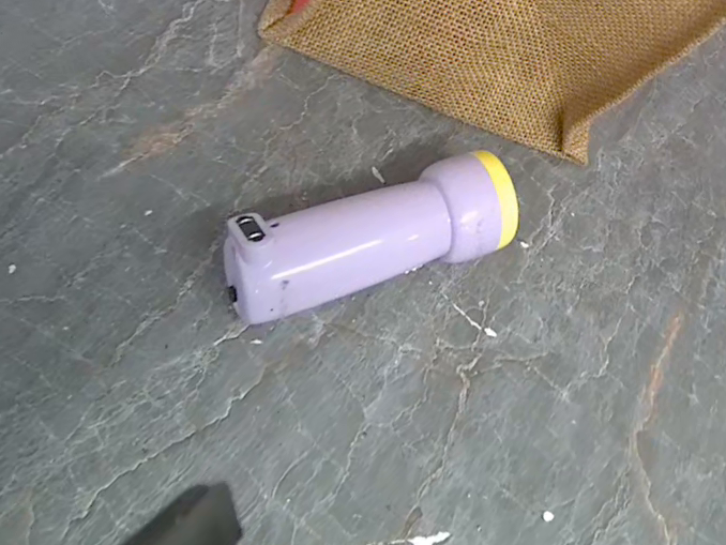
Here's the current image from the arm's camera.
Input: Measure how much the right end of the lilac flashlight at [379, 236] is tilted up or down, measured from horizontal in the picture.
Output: up by 18 degrees
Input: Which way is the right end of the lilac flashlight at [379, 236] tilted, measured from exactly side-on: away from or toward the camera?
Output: away from the camera
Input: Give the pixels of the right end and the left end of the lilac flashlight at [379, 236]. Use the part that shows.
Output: [515, 193] and [228, 285]
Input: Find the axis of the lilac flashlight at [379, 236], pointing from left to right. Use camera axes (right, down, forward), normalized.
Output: [0.91, -0.27, 0.30]
